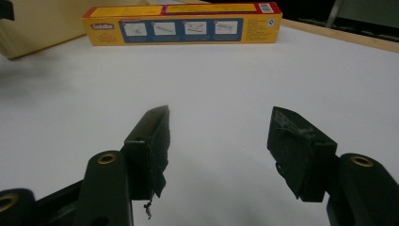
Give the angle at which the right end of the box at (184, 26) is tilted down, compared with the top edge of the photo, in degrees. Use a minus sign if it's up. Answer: -1
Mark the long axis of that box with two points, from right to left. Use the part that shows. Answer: (280, 25) and (84, 27)
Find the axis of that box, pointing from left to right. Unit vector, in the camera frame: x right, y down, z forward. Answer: (1.00, 0.01, -0.05)
